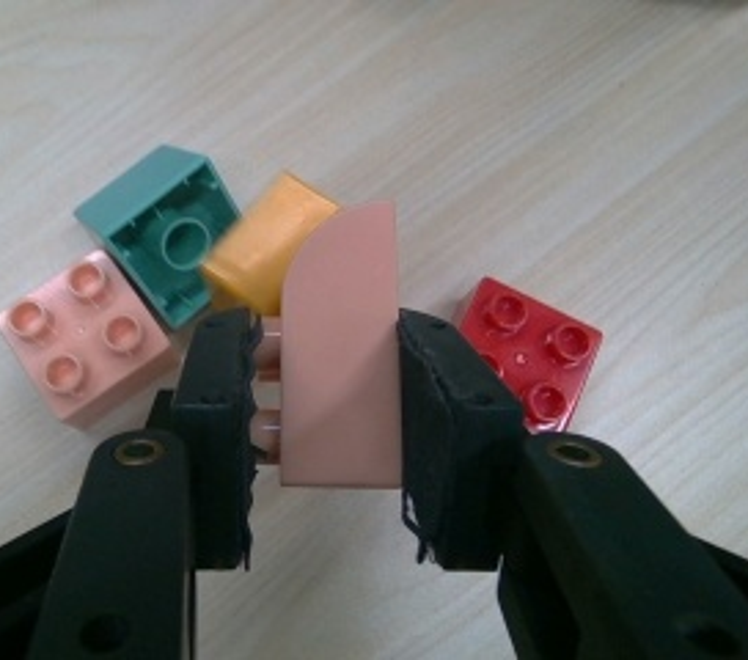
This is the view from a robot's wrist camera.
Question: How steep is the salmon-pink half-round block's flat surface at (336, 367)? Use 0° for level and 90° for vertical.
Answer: 3 degrees.

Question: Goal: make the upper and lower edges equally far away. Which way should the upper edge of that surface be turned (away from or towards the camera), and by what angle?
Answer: Turn it 9 degrees towards the camera.

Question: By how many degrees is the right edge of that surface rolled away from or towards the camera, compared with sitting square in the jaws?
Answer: 0 degrees.

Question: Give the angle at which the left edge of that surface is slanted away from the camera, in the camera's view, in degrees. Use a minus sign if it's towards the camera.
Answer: -6

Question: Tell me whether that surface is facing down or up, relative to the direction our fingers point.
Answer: Up.

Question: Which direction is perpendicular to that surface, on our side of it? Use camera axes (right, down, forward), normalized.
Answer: (0.16, -0.21, -0.96)

